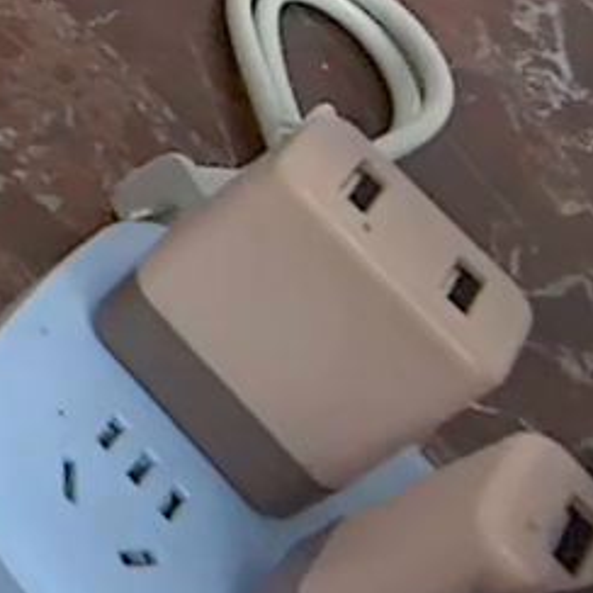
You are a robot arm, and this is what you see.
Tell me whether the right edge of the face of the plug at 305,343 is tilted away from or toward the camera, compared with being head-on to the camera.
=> Toward
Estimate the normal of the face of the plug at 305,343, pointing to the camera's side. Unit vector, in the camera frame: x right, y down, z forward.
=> x=-0.36, y=0.37, z=-0.86
